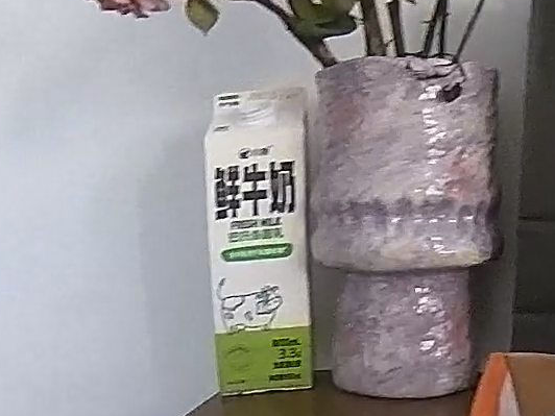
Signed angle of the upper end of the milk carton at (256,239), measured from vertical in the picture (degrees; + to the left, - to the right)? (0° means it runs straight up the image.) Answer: 1
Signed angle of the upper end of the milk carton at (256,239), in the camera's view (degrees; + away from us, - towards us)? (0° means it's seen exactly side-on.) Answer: -2
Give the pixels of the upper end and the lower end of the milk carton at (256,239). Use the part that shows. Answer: (258,89) and (262,391)
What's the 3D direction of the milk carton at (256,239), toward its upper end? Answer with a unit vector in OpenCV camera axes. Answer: [-0.03, -1.00, 0.00]
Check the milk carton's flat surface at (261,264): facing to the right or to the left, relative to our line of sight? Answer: left
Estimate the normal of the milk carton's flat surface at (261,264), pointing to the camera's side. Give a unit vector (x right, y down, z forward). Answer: [-0.12, 0.00, -0.99]
